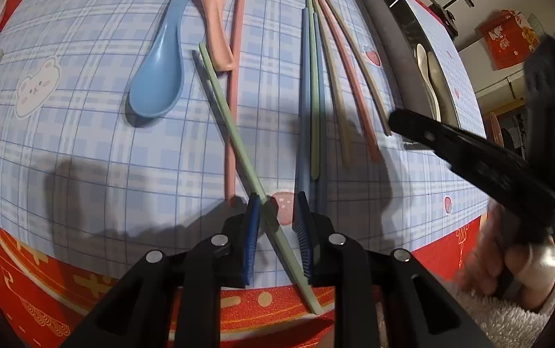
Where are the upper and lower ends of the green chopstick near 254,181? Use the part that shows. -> 200,42 and 318,314
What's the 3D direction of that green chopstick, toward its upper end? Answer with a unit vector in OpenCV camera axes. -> [-0.39, -0.92, -0.07]
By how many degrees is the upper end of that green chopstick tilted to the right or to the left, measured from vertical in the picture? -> Left by 23°.
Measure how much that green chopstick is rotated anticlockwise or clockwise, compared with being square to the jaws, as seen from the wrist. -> Anticlockwise by 24°.
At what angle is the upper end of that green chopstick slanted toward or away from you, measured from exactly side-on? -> Toward by 6°.
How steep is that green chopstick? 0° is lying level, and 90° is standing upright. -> 3°.
